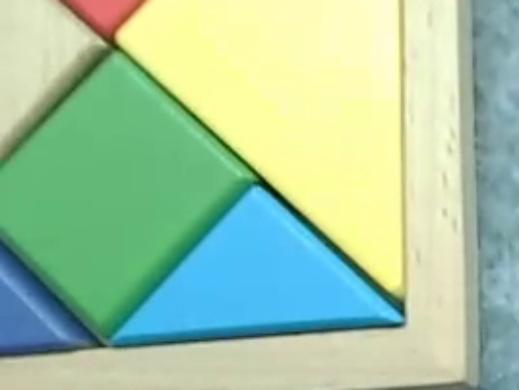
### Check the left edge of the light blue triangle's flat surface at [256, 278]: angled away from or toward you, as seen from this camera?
Away

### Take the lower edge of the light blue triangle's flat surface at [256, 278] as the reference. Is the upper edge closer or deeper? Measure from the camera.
Deeper

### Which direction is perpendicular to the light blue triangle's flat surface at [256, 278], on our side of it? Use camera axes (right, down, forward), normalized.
x=-0.47, y=-0.28, z=-0.84

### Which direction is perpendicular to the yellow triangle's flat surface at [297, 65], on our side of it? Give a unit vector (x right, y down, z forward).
x=-0.46, y=-0.32, z=-0.83

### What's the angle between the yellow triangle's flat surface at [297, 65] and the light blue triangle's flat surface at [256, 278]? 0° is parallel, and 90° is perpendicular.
3°

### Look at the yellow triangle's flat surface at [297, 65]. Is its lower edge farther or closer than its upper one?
Closer

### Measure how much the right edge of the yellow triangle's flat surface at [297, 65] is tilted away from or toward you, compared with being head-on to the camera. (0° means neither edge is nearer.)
27° toward

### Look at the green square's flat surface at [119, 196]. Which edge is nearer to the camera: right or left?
Right

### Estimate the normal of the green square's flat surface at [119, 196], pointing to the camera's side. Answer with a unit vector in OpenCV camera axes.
x=-0.47, y=-0.30, z=-0.83

